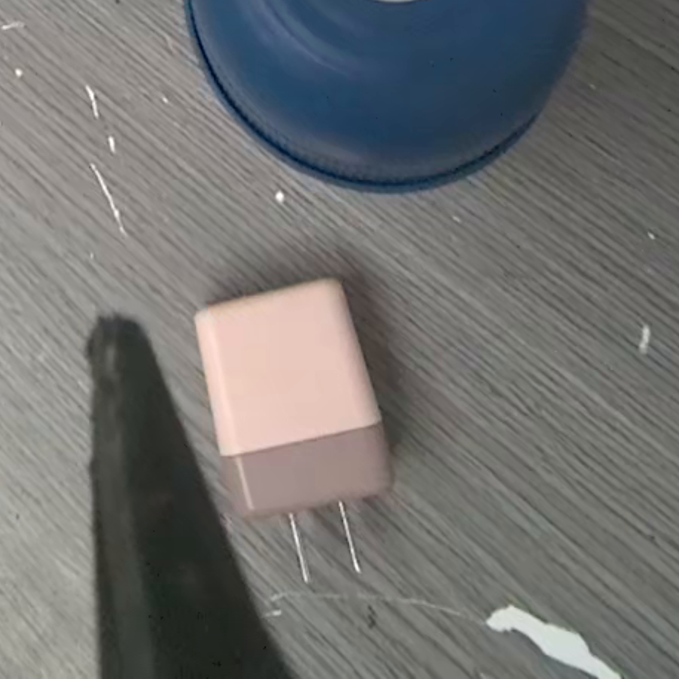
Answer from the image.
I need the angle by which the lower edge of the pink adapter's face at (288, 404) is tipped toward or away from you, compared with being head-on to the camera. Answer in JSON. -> {"direction": "away", "degrees": 7}
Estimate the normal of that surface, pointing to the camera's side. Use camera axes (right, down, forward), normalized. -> x=0.01, y=0.08, z=-1.00
